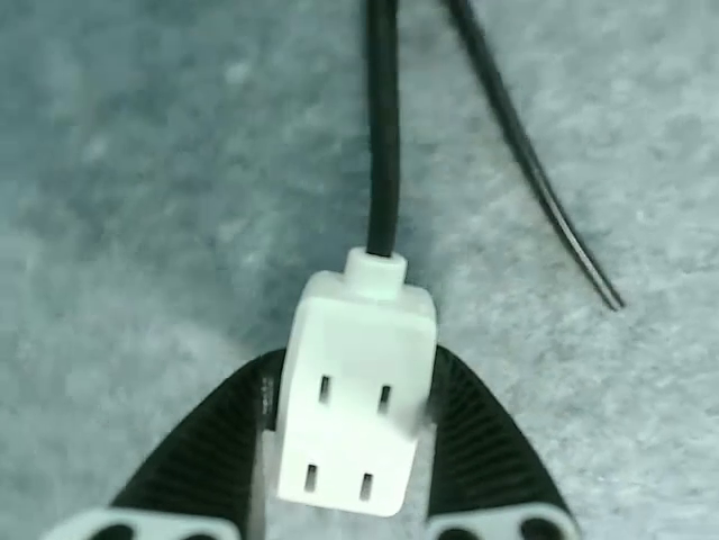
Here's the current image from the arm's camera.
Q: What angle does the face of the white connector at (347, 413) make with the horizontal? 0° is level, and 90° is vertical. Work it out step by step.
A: Normal (right, down, forward): [0.00, 0.32, -0.95]
Up: [-0.07, 0.50, -0.87]
Result: 12 degrees
